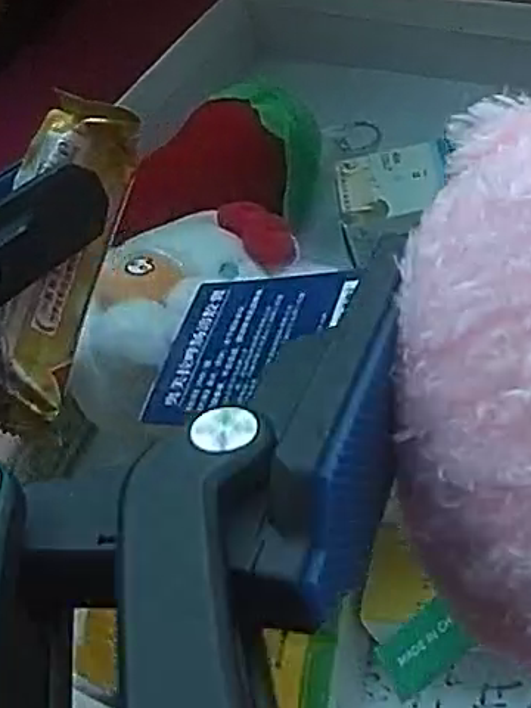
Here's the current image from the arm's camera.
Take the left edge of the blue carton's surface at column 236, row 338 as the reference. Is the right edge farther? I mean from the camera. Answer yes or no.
No.
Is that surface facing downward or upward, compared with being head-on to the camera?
Upward.
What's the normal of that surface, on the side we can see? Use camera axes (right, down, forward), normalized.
(-0.54, -0.58, -0.61)
